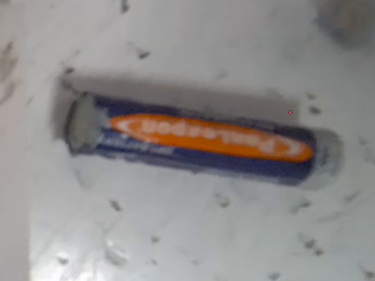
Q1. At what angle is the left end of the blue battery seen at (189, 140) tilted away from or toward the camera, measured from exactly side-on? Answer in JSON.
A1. {"direction": "toward", "degrees": 29}

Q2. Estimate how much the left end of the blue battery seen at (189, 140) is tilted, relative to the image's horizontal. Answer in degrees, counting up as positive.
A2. 9

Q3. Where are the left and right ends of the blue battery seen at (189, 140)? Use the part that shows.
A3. (66, 121) and (341, 164)

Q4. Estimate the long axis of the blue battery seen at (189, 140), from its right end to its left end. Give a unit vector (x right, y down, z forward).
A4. x=-0.87, y=-0.16, z=-0.46

